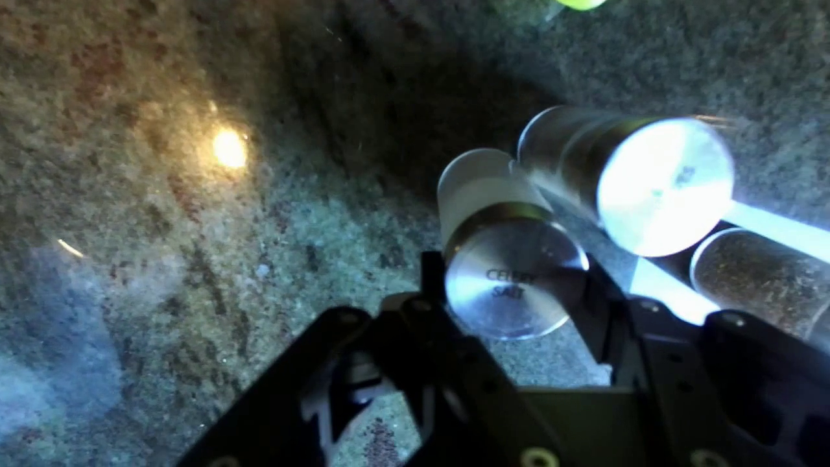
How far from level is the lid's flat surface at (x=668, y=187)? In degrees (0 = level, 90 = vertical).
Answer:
6 degrees
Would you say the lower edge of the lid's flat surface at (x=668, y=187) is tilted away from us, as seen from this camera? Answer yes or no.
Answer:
yes
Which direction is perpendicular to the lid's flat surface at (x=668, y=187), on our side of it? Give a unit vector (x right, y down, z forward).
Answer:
[-0.01, 0.33, -0.94]
